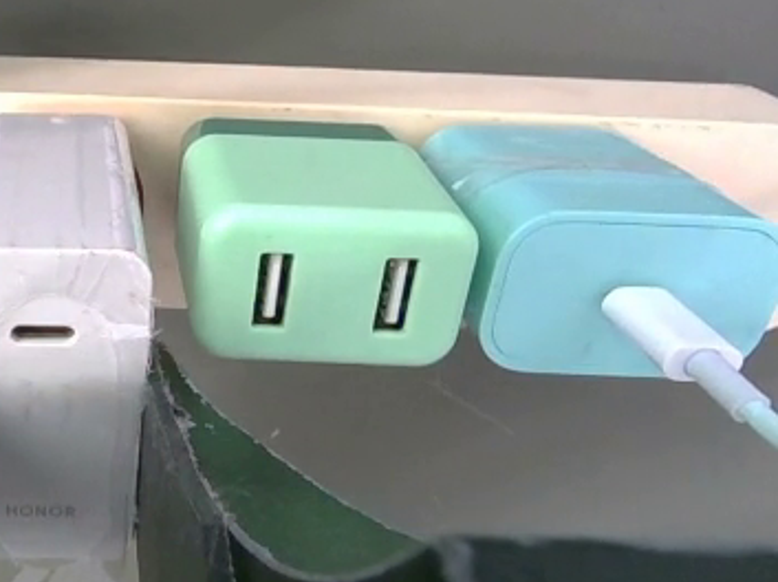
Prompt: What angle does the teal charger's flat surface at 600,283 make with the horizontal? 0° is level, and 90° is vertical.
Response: 24°

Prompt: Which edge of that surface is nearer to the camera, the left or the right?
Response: the left edge

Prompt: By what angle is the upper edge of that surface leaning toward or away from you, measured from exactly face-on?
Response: 27° toward me

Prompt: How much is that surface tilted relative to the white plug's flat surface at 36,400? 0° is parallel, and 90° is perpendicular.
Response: 3°

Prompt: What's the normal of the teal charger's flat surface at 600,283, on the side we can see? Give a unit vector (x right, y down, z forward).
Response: x=0.26, y=0.43, z=-0.87

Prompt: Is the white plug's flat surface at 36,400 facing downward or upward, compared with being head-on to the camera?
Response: downward

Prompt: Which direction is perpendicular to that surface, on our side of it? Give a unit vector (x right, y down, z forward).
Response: x=0.30, y=0.44, z=-0.85

